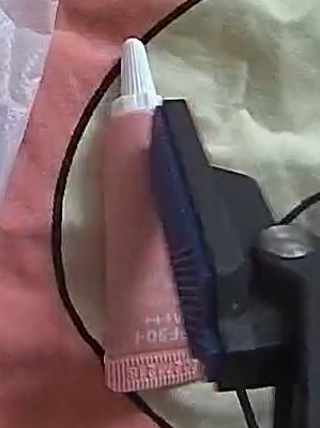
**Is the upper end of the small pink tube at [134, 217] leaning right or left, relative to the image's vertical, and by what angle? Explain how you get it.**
Ends: upper [121, 41]; lower [144, 391]
Result: left by 4°

